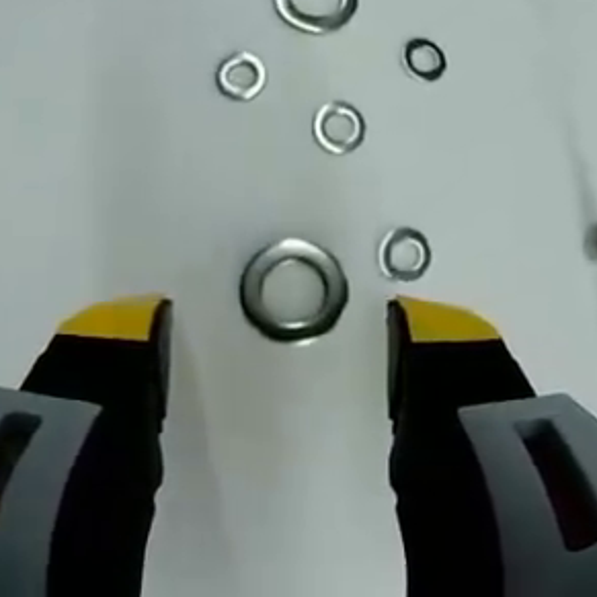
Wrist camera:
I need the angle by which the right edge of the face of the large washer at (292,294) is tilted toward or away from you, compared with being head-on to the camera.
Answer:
2 deg away from me.
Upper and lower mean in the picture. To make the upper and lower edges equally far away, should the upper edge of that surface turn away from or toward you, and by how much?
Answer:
Turn it 3 deg away from me.
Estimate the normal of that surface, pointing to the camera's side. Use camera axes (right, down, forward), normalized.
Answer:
(0.05, 0.06, -1.00)
